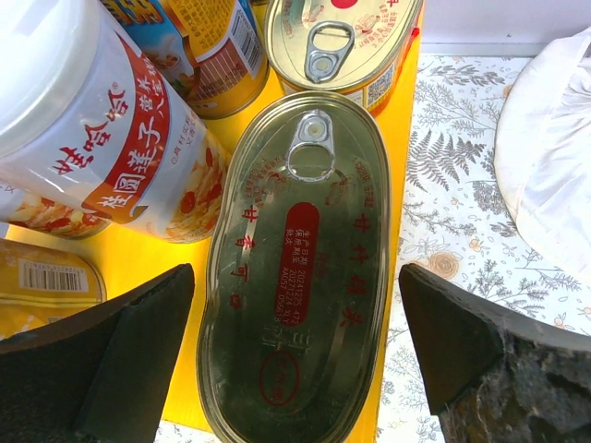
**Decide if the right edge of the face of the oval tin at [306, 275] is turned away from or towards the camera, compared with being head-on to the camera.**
Towards.

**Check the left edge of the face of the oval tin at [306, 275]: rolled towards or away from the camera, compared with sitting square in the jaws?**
Away.

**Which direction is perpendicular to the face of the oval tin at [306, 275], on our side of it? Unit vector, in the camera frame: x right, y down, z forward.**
[-0.20, -0.25, -0.95]

